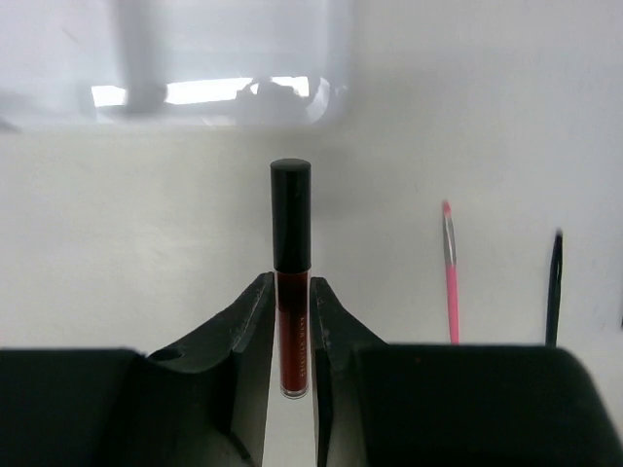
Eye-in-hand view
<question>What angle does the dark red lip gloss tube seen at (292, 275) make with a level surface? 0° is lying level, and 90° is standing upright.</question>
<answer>7 deg</answer>
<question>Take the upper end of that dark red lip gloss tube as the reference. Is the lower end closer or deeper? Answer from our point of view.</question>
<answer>deeper</answer>
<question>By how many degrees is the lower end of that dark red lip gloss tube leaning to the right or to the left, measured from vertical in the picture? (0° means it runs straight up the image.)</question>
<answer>1 deg right</answer>
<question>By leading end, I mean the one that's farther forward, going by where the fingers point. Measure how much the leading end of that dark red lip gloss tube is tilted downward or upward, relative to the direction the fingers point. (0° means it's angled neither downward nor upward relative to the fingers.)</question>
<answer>66 deg up</answer>
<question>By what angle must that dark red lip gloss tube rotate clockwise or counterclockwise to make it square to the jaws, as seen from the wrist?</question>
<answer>0 deg</answer>
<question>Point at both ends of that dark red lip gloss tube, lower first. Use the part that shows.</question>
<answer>(294, 398) and (290, 159)</answer>
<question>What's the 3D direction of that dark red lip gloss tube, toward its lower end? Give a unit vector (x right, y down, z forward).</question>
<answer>(-0.01, 0.90, 0.43)</answer>
